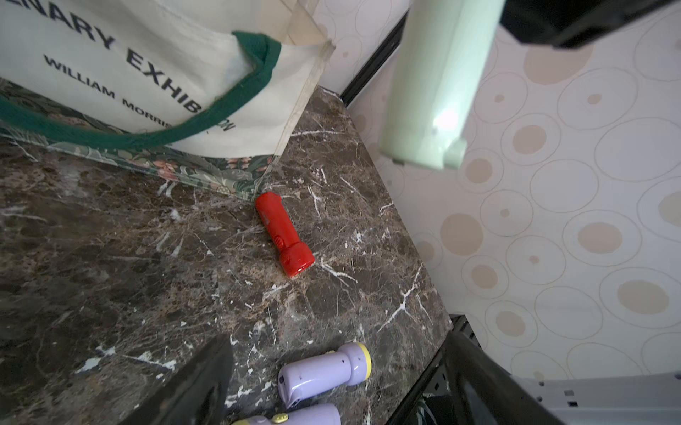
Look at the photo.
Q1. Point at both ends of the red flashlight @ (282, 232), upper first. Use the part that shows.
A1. (262, 193) and (303, 270)

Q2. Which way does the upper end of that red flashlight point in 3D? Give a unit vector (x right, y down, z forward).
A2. (-0.53, -0.81, 0.24)

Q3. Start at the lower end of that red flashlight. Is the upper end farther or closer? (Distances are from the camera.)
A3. Farther

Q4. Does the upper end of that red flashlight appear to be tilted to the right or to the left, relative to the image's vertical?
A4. Left

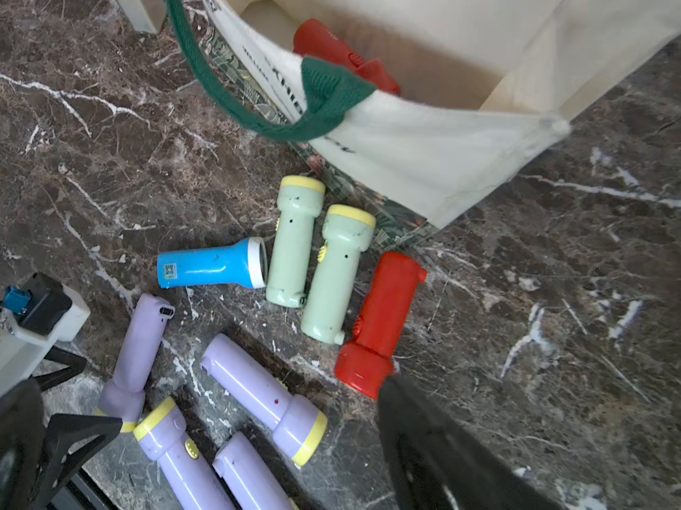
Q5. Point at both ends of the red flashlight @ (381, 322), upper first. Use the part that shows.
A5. (404, 255) and (357, 391)

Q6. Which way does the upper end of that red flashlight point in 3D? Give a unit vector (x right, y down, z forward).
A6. (0.37, -0.89, 0.25)

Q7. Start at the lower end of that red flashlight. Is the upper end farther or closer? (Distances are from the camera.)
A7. Farther

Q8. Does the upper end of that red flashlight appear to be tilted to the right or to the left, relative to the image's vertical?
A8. Right

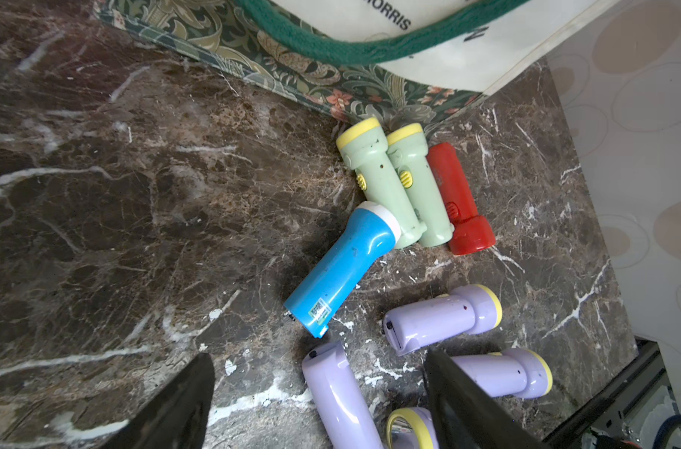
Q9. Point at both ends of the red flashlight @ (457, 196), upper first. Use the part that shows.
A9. (438, 144) and (478, 251)

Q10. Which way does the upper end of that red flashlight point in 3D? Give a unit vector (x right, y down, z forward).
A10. (-0.29, -0.95, 0.14)

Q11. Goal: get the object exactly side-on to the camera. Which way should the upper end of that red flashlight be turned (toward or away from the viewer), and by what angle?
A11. Turn it 6 degrees toward the viewer

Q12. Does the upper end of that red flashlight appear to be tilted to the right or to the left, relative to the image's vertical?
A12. Left

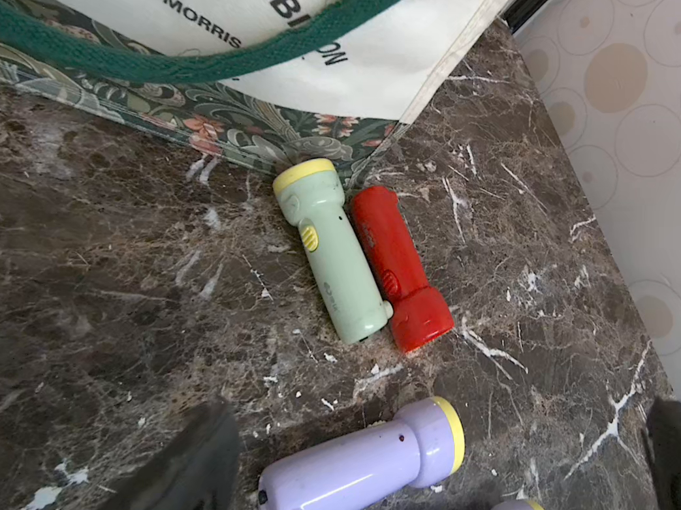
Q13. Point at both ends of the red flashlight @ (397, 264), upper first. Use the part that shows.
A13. (368, 188) and (427, 343)

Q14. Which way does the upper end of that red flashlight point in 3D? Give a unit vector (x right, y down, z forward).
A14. (-0.33, -0.89, 0.31)

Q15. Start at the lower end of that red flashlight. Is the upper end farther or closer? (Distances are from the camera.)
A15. Farther

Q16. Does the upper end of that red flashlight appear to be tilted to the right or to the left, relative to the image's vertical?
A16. Left

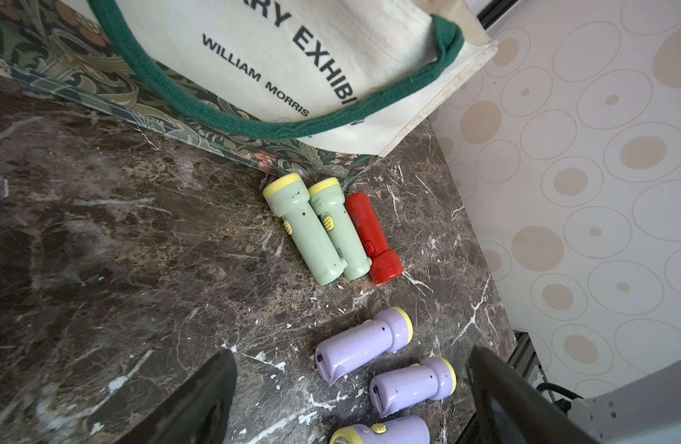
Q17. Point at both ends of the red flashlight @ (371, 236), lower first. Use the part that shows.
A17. (391, 279) and (353, 194)

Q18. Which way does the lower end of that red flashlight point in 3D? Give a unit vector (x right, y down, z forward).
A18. (0.41, 0.89, -0.21)

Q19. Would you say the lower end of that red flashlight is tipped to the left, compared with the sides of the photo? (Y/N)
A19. N

